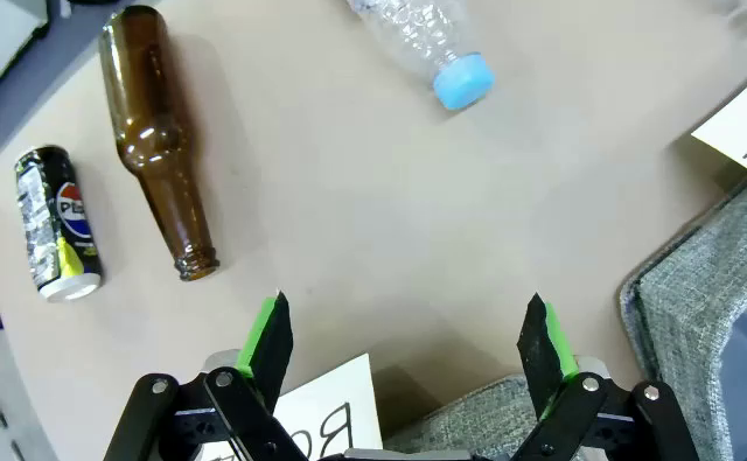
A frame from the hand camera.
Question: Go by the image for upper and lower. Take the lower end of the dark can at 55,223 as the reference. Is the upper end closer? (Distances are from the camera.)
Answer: nope

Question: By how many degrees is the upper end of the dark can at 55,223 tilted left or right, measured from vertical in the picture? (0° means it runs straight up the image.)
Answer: left by 13 degrees

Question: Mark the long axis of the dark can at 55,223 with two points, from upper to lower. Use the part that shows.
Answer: 40,147 and 76,298

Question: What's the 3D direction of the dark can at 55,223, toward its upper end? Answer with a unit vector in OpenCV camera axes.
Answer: x=-0.45, y=-0.89, z=0.11

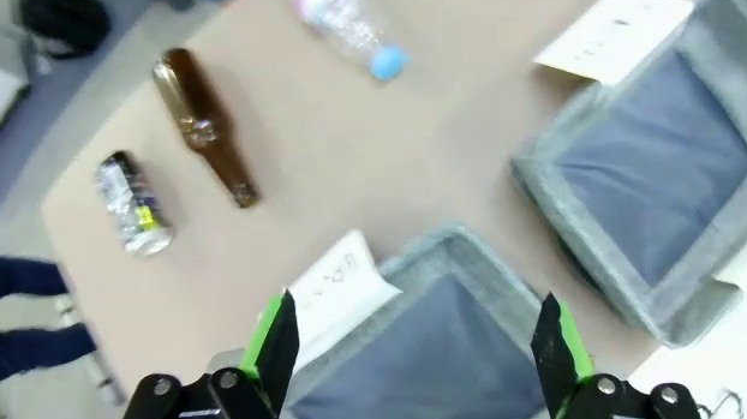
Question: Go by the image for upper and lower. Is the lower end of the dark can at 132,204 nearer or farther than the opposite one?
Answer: nearer

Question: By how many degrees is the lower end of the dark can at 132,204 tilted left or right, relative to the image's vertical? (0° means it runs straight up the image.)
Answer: right by 24 degrees

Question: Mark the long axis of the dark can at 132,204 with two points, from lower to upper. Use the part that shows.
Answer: 156,253 and 111,154

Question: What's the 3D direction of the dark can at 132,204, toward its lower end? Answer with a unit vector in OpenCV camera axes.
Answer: x=0.57, y=0.80, z=-0.17

